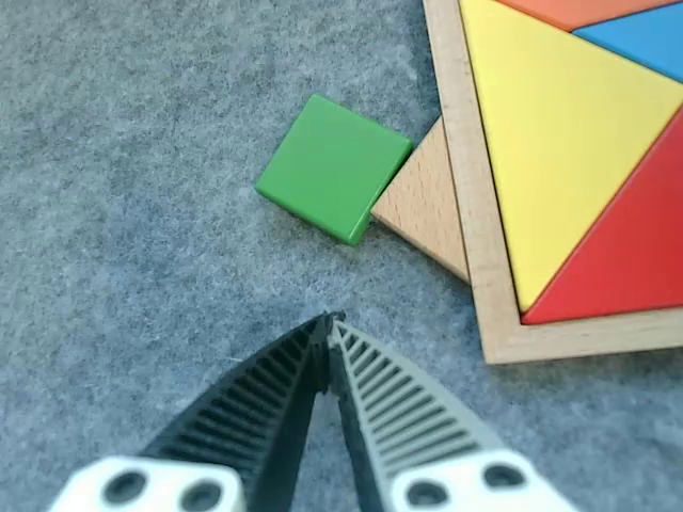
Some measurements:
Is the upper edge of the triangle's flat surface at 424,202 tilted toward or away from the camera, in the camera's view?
Away.
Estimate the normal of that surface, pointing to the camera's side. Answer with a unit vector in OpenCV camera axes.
(-0.21, -0.16, -0.96)
